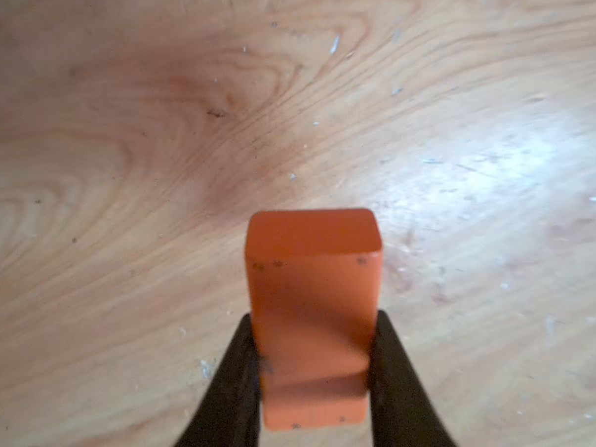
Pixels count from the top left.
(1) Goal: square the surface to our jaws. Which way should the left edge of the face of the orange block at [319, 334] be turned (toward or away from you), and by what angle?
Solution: Turn it 3 deg away from me.
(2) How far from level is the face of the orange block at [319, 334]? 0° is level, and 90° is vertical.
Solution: 4 deg.
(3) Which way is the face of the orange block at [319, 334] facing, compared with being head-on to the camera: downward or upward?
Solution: Downward.
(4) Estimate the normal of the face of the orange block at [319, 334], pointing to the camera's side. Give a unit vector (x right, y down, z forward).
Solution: x=-0.01, y=0.59, z=-0.81
